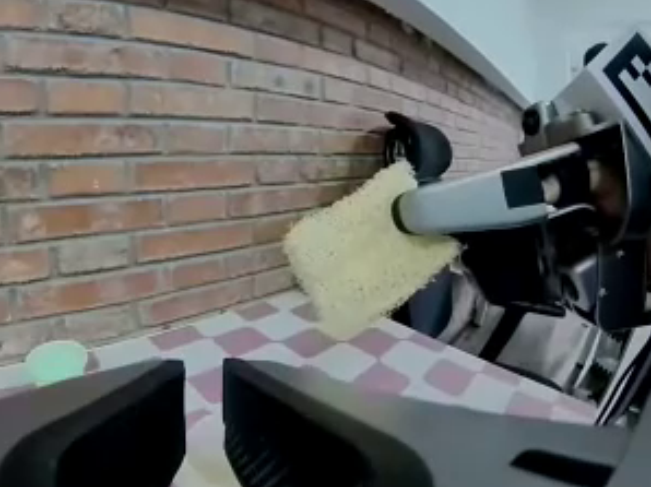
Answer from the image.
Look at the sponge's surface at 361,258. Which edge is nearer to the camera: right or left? left
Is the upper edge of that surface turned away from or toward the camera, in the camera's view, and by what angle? away by 6°
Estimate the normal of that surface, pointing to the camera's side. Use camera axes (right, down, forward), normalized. (0.12, -0.15, -0.98)
